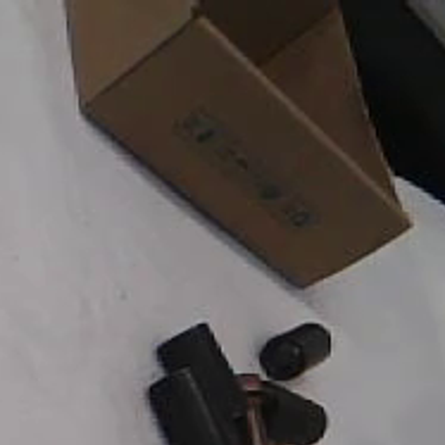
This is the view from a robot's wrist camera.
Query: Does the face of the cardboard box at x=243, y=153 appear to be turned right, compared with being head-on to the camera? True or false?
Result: True
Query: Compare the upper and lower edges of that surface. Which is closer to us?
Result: Upper
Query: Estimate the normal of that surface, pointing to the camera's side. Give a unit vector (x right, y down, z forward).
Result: (0.18, 0.68, -0.71)
